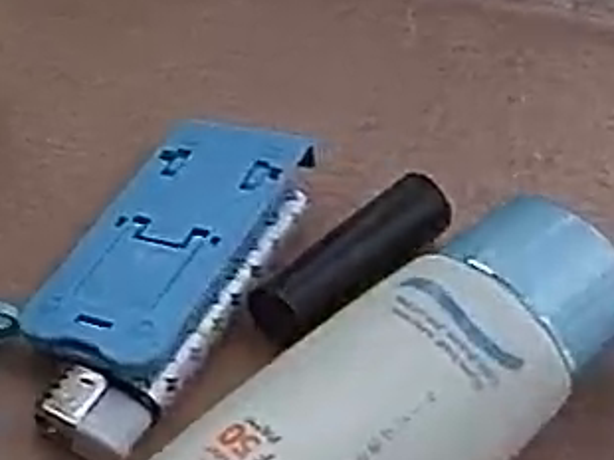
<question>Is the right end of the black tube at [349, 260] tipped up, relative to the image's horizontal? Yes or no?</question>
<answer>Yes</answer>
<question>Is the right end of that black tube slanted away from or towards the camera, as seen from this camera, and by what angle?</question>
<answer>31 deg away</answer>
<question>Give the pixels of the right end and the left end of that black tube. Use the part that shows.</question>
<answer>[441, 192] and [257, 327]</answer>
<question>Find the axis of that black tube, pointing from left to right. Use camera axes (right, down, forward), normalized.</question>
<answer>[0.72, -0.49, 0.49]</answer>
